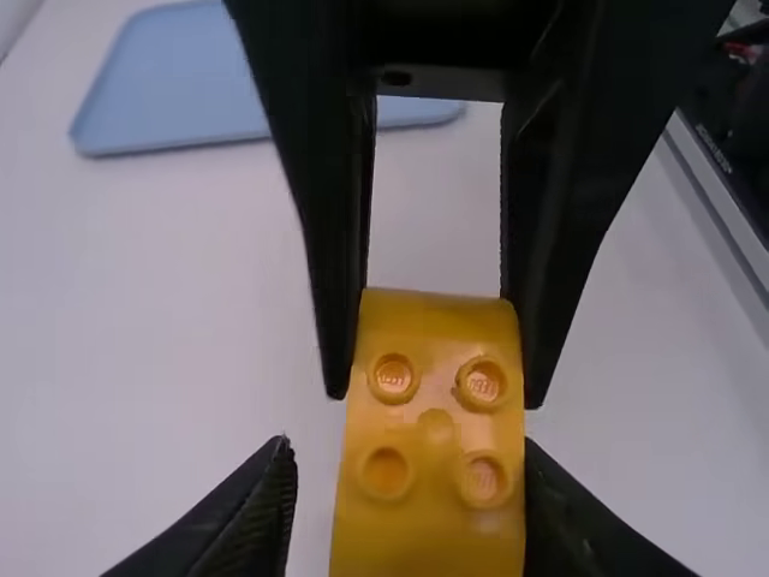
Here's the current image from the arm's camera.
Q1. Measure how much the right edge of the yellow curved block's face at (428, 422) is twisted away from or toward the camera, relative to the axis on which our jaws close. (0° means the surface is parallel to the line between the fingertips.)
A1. away from the camera by 3 deg

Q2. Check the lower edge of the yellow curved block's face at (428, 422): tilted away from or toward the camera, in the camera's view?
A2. toward the camera

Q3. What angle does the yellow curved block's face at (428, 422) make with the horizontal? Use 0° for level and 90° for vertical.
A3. 11 deg

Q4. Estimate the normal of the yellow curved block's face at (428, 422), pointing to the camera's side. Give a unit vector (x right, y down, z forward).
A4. [0.02, -0.41, -0.91]

